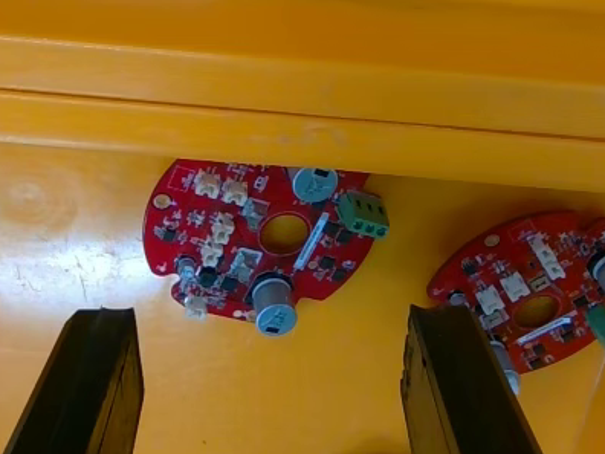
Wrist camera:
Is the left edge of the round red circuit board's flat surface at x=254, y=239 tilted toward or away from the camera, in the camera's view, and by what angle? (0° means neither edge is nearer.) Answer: Toward the camera by 8 degrees.
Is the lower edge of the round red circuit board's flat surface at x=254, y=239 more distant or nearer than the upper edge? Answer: More distant.
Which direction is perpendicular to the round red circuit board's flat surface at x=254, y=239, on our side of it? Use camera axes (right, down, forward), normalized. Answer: x=0.17, y=0.62, z=-0.77
